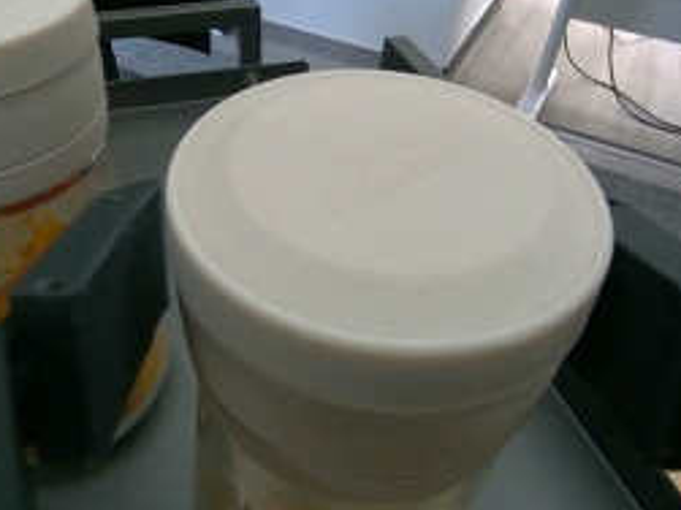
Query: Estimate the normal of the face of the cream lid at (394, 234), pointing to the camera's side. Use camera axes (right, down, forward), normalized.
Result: x=0.11, y=-0.64, z=-0.76
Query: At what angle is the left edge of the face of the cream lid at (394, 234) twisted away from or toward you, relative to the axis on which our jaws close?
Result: 3° toward
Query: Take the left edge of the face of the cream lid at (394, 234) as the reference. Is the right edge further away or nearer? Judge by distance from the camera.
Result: further away
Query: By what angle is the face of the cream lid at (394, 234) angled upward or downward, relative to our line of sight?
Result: 43° up
